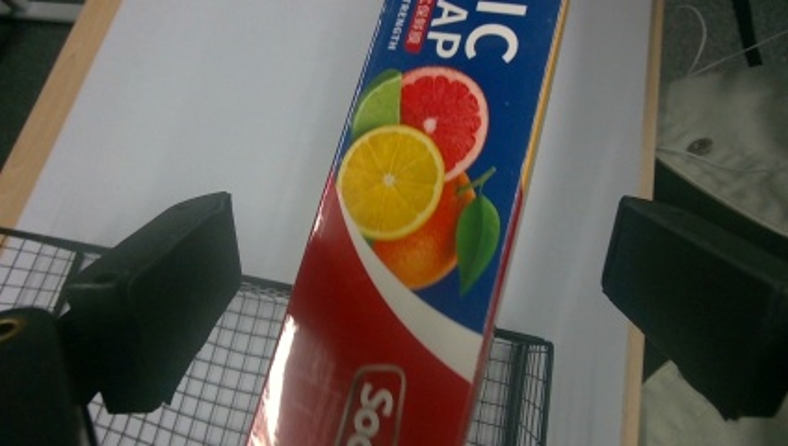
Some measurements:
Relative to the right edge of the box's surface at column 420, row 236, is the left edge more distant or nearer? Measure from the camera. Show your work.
Normal (right, down, forward): x=-0.20, y=-0.25, z=-0.95
Result: More distant.

